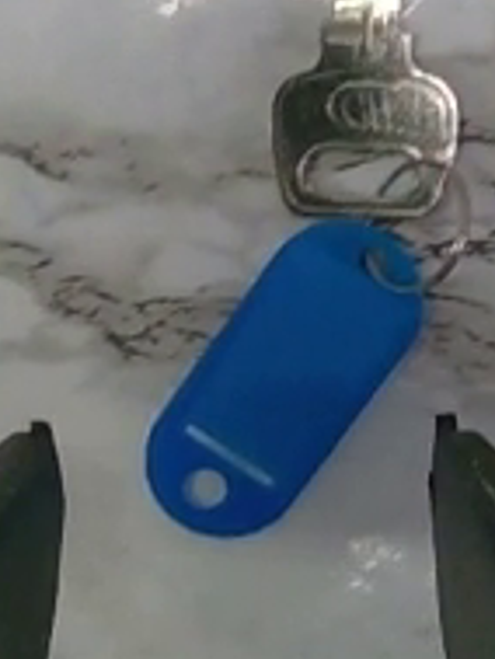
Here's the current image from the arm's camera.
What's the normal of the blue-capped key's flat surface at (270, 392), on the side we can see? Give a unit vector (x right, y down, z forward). x=-0.07, y=0.18, z=-0.98
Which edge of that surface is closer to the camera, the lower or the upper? Upper.
